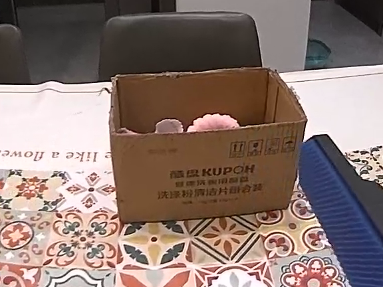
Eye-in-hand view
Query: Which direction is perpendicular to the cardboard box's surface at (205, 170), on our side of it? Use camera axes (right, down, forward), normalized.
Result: [0.11, 0.61, -0.78]
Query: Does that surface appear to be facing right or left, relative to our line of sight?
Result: Right
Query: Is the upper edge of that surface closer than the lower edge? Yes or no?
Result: Yes
